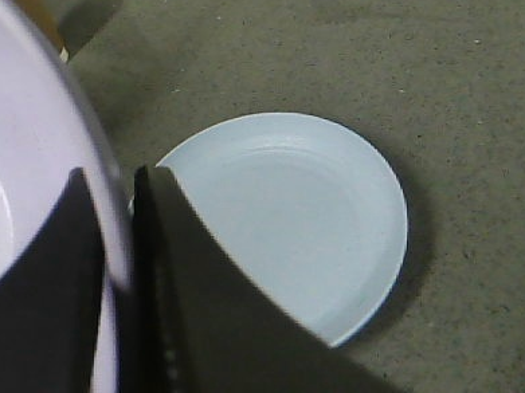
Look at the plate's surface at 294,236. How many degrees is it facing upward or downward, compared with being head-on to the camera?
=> 34 degrees up.
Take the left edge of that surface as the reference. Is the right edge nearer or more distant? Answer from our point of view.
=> Nearer.
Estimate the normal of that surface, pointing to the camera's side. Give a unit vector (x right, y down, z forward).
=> x=-0.29, y=-0.58, z=-0.76
